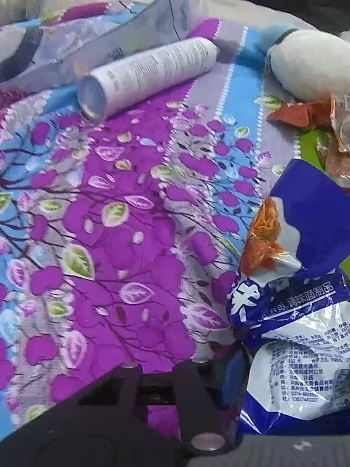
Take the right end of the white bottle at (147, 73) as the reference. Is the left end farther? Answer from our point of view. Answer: no
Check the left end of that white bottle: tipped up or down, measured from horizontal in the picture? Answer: down
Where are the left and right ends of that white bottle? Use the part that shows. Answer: (80, 105) and (218, 48)
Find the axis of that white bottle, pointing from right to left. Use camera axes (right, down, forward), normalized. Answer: [-0.60, 0.61, -0.52]
